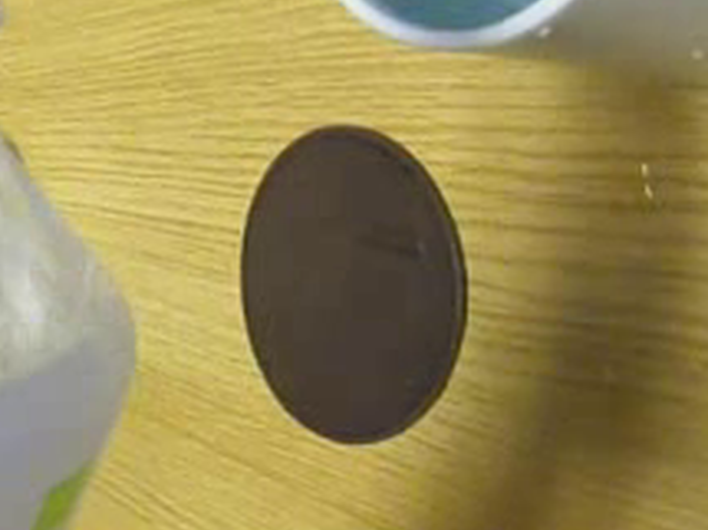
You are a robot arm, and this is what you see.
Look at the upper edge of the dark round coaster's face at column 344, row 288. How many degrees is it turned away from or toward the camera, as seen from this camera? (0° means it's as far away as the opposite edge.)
toward the camera by 6 degrees
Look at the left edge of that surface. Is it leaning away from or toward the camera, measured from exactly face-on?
away from the camera
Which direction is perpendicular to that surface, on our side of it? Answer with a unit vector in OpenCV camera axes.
x=-0.72, y=0.06, z=-0.69
